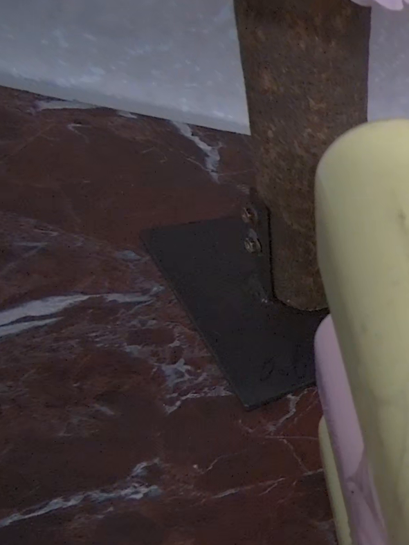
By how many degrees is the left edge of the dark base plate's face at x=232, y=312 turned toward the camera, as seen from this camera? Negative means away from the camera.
-9
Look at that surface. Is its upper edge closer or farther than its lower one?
Farther
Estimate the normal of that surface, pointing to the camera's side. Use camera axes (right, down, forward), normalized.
[-0.13, -0.65, -0.75]
